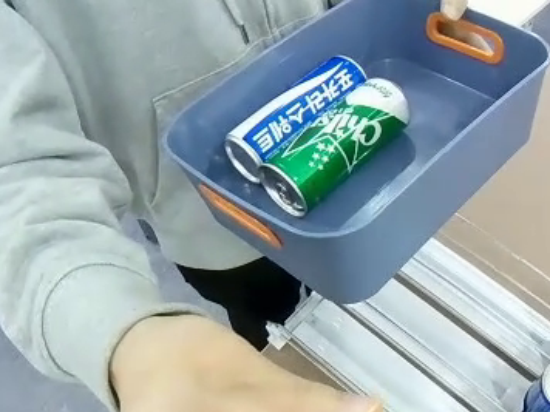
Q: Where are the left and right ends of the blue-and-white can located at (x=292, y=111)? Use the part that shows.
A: (x=229, y=161) and (x=357, y=62)
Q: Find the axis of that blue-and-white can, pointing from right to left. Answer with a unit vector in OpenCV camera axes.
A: x=-0.70, y=0.63, z=-0.33
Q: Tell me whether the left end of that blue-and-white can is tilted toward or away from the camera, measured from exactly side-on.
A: Toward
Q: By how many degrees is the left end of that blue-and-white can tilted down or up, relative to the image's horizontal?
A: 38 deg down
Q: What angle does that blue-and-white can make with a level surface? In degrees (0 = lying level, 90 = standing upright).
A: 2 deg
